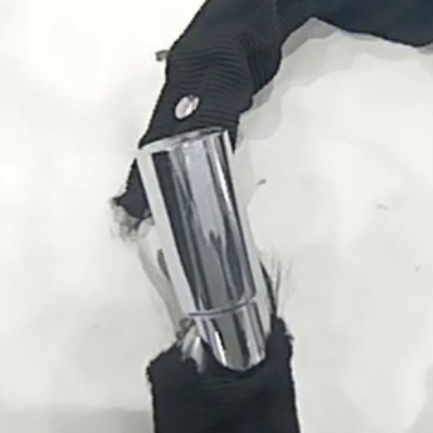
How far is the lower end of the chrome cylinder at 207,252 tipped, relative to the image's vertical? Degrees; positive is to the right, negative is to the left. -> 12
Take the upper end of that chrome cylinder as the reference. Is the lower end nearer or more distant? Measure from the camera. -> more distant
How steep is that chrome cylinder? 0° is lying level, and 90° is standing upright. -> 25 degrees
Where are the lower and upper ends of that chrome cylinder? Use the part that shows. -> 234,372 and 181,134
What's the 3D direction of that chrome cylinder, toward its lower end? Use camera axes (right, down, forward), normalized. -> (0.21, 0.97, 0.09)
